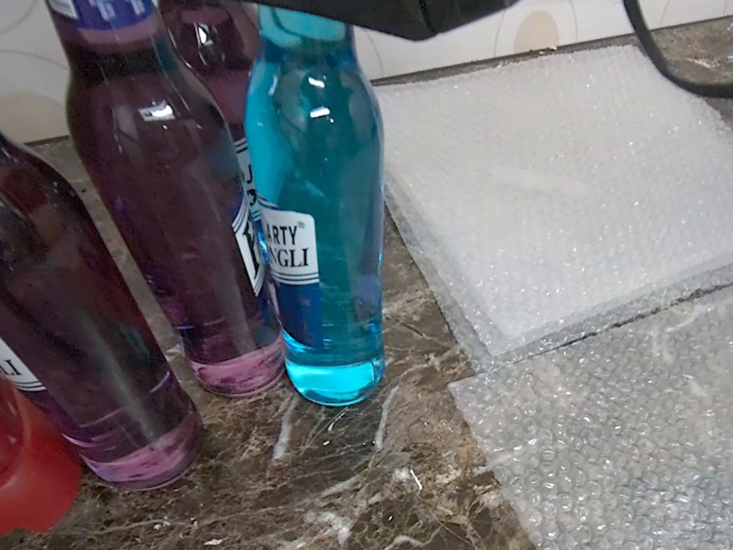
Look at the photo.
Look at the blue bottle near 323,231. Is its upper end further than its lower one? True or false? false
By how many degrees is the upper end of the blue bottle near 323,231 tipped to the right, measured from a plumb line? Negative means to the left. 2
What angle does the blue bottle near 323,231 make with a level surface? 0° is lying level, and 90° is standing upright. 86 degrees
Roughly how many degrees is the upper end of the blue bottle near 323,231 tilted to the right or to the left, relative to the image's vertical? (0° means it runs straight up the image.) to the left by 7 degrees
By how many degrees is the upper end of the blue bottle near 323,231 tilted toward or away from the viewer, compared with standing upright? away from the viewer by 4 degrees
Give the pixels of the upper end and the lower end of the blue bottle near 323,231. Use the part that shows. 296,9 and 343,404
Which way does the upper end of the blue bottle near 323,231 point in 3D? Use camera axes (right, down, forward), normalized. (-0.01, -0.78, -0.63)
